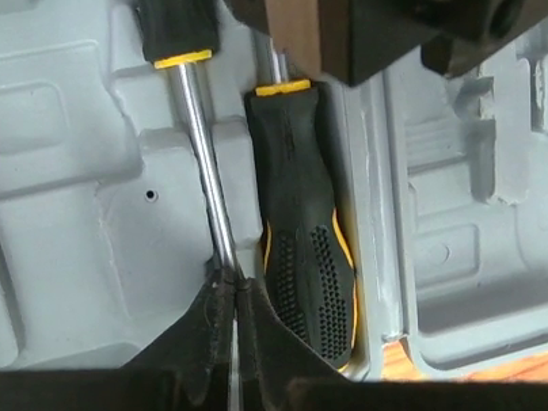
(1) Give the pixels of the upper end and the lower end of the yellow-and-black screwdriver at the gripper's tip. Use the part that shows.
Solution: [269, 42] and [327, 370]
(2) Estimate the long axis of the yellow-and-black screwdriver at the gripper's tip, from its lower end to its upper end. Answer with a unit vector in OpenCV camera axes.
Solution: [-0.18, -0.97, -0.14]
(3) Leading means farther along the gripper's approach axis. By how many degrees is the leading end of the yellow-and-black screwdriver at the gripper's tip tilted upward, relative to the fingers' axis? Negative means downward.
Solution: 49
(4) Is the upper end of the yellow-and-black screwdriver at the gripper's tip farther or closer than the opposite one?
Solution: closer
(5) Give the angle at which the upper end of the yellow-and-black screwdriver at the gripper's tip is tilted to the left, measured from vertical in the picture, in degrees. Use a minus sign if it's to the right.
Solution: 10
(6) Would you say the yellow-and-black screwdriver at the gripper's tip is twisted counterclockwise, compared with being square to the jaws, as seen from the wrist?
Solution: yes
